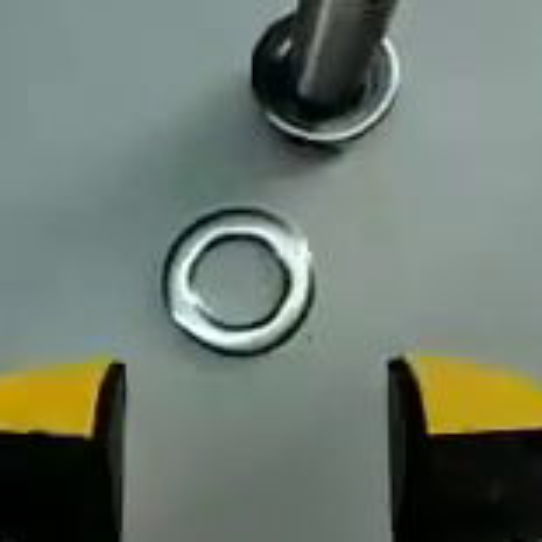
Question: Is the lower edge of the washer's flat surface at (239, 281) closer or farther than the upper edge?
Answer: Closer.

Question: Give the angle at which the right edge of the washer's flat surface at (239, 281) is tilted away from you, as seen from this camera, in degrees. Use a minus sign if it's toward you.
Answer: 2

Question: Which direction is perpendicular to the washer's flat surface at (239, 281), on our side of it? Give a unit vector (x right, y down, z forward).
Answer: [0.07, -0.17, -0.98]

